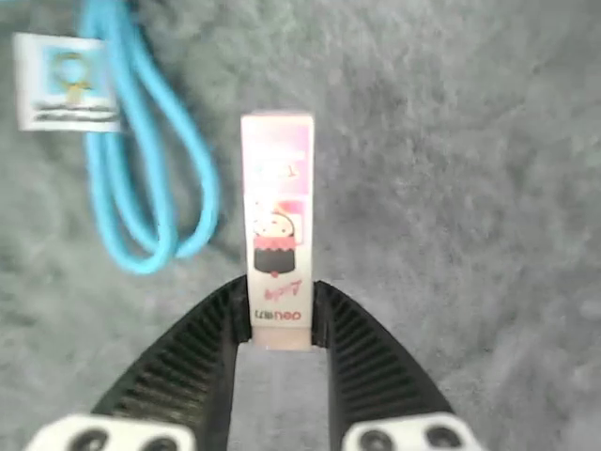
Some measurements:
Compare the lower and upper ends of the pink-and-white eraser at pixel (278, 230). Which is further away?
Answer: lower
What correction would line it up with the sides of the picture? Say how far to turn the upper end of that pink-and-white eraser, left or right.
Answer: turn it right by 1°
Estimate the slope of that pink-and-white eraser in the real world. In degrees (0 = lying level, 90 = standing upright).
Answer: 7°
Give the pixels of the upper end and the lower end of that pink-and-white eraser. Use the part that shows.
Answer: (276, 111) and (281, 350)
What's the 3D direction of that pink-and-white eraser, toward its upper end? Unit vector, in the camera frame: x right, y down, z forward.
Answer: (0.00, -0.93, -0.37)
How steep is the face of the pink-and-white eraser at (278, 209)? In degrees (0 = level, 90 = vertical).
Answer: 8°
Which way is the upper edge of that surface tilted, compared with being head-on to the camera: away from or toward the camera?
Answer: toward
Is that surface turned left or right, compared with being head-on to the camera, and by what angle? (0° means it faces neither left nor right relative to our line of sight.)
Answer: left by 6°
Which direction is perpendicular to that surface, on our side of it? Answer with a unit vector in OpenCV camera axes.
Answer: (-0.05, 0.38, -0.92)
